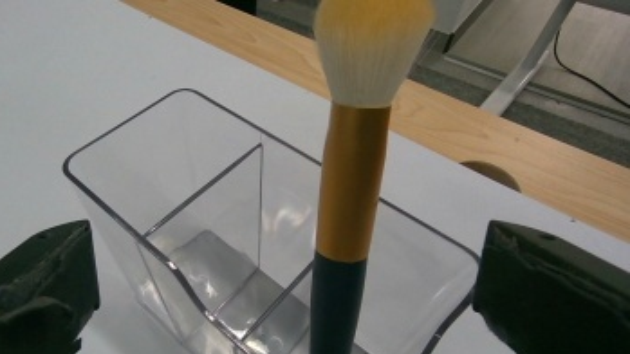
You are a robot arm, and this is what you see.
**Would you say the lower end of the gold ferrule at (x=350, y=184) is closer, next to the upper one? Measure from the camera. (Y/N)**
N

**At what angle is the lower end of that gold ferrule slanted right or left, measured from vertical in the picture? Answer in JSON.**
{"direction": "left", "degrees": 7}

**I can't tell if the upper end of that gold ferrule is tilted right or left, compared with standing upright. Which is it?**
left

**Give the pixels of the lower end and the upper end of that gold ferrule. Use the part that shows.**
(x=341, y=260) and (x=359, y=104)

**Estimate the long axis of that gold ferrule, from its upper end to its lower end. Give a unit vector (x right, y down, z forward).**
[-0.07, 0.95, 0.29]

